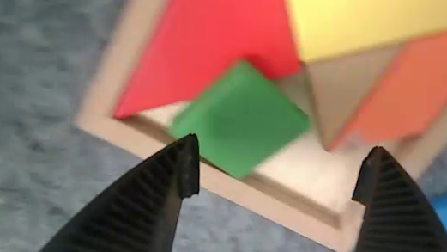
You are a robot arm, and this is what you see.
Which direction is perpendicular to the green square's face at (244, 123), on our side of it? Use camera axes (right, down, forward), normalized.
[0.01, 0.51, -0.86]

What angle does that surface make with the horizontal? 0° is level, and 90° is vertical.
3°

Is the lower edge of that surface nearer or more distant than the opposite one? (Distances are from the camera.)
more distant

